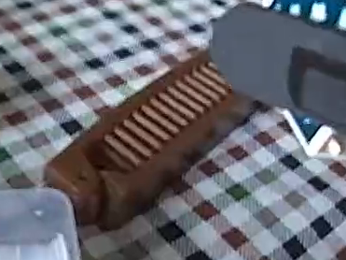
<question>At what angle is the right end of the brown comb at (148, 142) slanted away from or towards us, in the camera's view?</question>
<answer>42 degrees away from us</answer>
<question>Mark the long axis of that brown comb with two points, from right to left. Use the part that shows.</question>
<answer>(226, 72) and (70, 212)</answer>
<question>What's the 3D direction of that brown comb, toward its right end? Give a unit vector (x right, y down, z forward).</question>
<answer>x=0.55, y=-0.49, z=0.68</answer>
